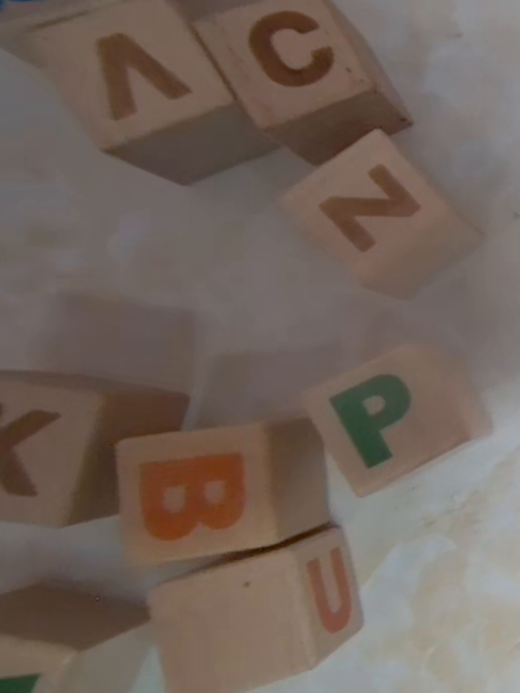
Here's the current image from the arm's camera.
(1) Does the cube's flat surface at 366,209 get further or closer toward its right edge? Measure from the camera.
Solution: Closer.
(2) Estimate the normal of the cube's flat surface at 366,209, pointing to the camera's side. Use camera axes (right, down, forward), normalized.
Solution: [-0.43, -0.07, -0.90]
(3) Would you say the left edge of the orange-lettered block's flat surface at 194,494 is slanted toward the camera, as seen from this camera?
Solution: Nope.
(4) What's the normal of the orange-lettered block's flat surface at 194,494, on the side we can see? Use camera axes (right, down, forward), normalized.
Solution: [-0.42, -0.07, -0.90]
